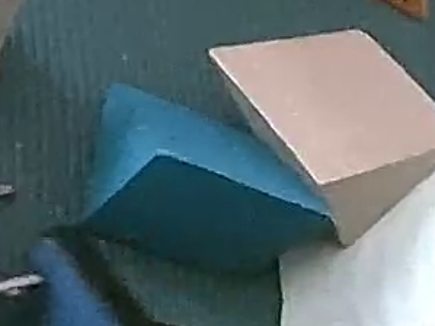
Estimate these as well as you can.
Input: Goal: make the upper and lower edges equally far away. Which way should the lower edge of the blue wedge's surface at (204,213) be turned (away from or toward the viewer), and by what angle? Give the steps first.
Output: Normal (right, down, forward): x=-0.03, y=0.81, z=-0.58
Result: turn it 57° toward the viewer
